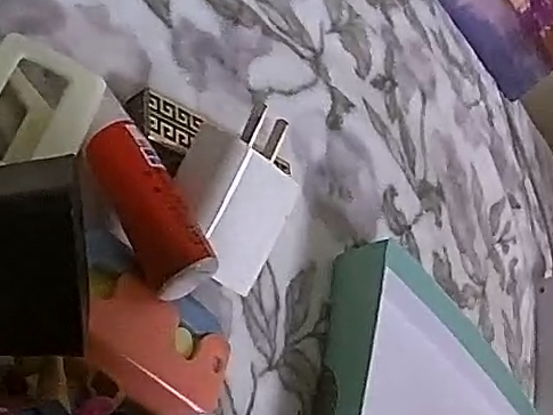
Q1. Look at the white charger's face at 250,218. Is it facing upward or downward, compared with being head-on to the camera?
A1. down

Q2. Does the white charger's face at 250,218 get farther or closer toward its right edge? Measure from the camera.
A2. farther

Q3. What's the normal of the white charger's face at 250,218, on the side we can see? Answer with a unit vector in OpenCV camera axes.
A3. [0.62, 0.30, -0.72]

